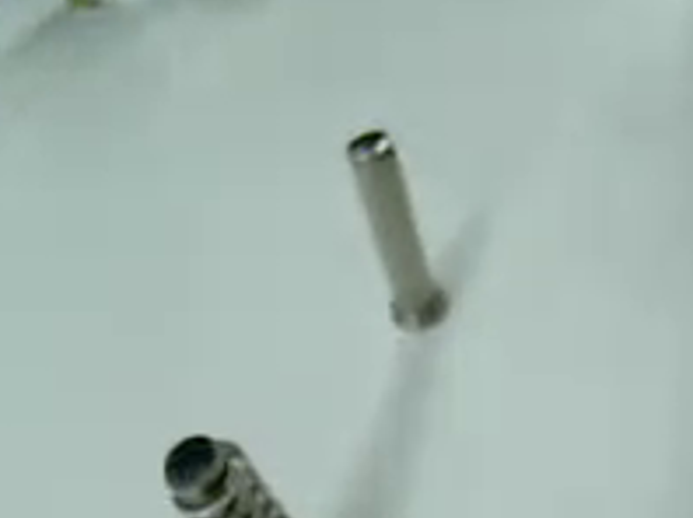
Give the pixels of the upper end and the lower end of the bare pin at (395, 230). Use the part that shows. (366, 131) and (424, 329)
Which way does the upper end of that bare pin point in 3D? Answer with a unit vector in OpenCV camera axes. x=-0.28, y=-0.74, z=-0.61
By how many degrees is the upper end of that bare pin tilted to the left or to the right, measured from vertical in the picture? left by 16°
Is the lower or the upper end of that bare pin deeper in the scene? lower
